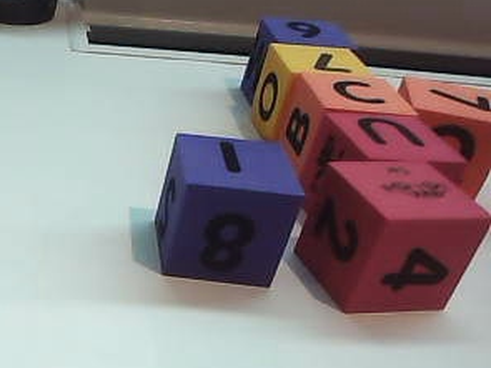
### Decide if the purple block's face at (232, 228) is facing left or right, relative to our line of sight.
right

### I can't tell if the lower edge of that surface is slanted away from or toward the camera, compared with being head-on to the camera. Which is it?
away from the camera

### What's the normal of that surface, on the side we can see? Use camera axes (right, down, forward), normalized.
x=0.17, y=0.48, z=-0.86

